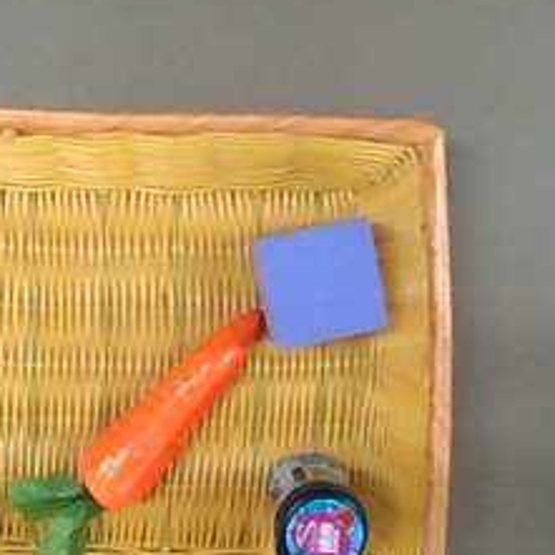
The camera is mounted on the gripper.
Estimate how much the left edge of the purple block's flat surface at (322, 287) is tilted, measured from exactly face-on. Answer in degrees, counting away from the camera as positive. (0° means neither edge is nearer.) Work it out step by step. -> Normal (right, down, forward): x=0.07, y=0.01, z=-1.00
Result: -7
